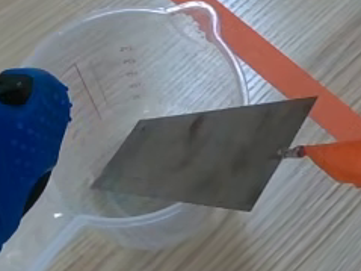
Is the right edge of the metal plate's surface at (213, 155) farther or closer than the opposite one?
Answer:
closer
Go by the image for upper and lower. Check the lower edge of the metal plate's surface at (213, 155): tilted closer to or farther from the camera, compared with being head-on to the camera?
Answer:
closer
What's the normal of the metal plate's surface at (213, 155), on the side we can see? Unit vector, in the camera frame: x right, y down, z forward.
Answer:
[-0.73, -0.59, -0.34]
